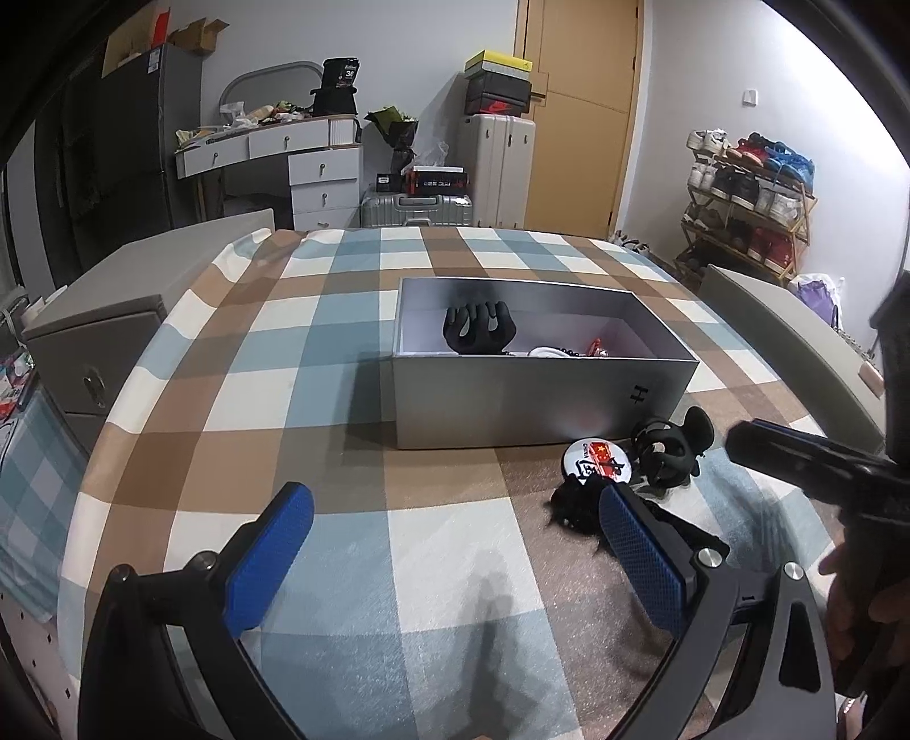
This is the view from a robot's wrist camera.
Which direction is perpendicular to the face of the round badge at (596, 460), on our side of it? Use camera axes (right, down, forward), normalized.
x=-0.04, y=-0.81, z=-0.58
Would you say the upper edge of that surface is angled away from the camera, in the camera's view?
Yes
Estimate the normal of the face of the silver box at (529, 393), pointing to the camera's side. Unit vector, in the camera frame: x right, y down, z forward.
x=0.09, y=0.60, z=-0.80
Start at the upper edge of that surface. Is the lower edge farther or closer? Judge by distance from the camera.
Farther
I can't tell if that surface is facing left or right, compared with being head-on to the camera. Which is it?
Right
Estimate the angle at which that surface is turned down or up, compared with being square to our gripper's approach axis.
25° down
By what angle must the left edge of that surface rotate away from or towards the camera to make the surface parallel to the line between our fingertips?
Turn it 5° away from the camera
